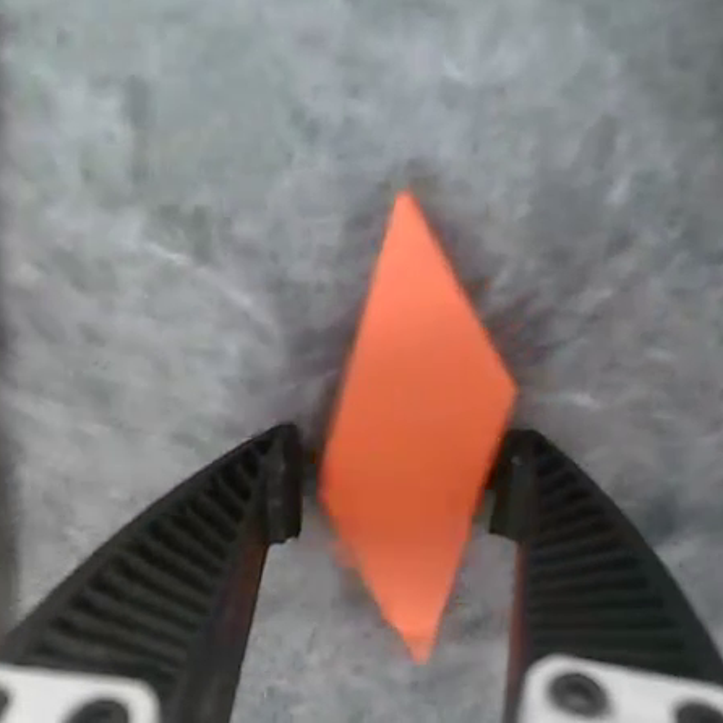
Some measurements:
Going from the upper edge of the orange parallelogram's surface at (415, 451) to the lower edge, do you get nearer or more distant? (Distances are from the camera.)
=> More distant.
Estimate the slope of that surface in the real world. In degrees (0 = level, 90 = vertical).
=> 3 degrees.
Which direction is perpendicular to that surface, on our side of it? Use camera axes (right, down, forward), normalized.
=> [-0.02, 0.25, -0.97]
